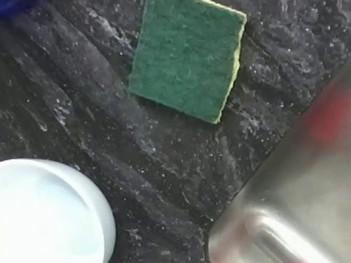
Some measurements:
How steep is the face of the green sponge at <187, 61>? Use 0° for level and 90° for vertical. 6°
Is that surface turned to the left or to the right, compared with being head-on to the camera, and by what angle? left by 22°
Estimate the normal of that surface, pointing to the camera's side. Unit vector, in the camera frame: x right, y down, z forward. [-0.40, 0.12, -0.91]
